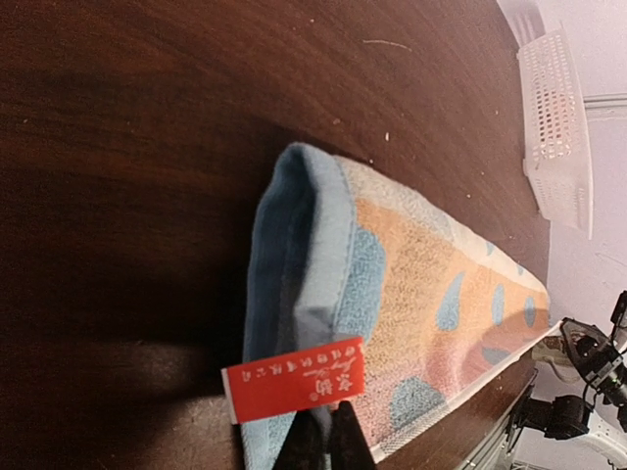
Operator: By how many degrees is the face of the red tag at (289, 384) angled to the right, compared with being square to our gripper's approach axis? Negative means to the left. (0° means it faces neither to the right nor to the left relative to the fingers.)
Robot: 16
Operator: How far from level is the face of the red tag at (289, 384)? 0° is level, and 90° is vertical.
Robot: 34°
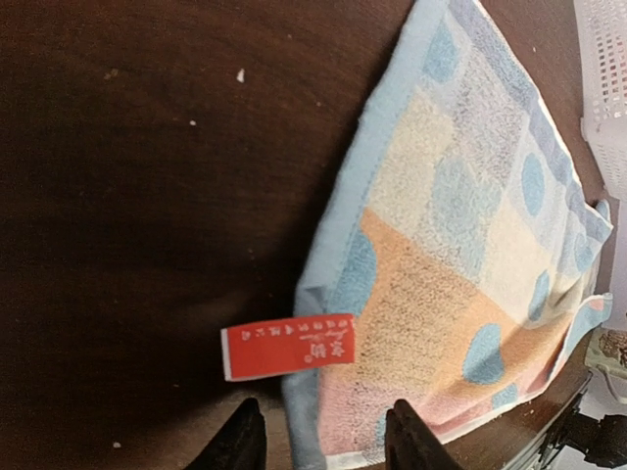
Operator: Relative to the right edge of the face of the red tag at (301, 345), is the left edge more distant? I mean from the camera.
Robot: no
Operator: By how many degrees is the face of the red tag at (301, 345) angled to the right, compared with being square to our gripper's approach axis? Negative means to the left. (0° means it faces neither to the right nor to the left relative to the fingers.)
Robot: 22
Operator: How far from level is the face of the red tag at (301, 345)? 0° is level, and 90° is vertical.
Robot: 18°
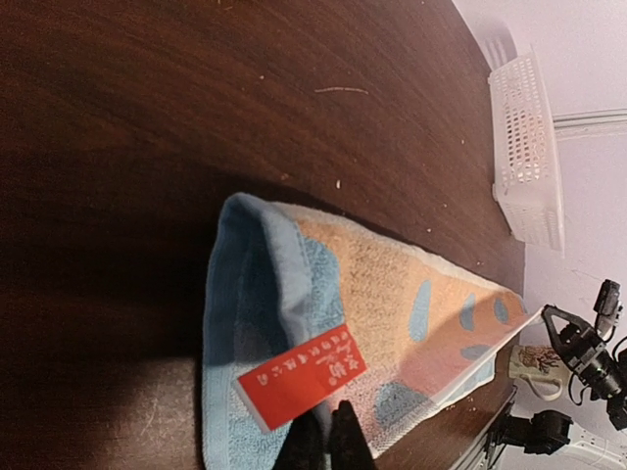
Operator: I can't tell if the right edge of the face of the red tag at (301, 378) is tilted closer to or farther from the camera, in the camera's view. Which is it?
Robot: farther
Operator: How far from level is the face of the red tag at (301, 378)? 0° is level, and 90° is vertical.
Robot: 30°
